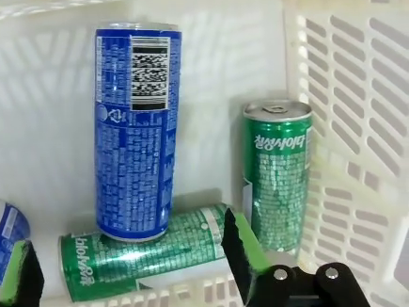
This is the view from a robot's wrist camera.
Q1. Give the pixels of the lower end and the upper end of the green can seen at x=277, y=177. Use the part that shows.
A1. x=274, y=254 and x=273, y=99

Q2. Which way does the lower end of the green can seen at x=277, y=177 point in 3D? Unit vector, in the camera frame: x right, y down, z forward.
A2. [0.11, 0.92, 0.38]

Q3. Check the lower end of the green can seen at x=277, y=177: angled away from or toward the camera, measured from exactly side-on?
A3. Away from the camera

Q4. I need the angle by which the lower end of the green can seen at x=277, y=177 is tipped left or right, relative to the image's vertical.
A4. 0°

